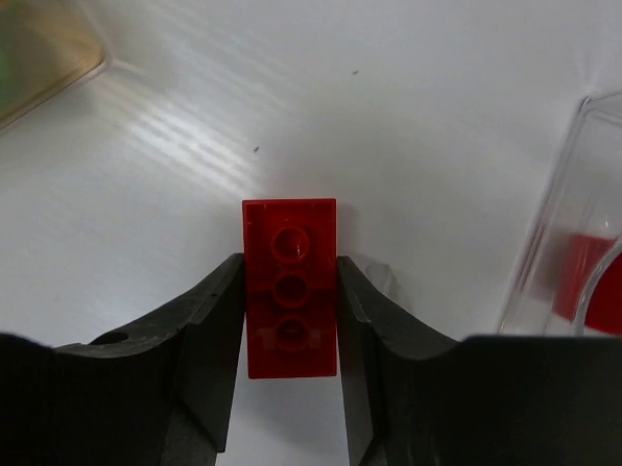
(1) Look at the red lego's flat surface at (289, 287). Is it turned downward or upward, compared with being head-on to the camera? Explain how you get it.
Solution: Normal (right, down, forward): [0.09, 0.13, -0.99]
Result: downward
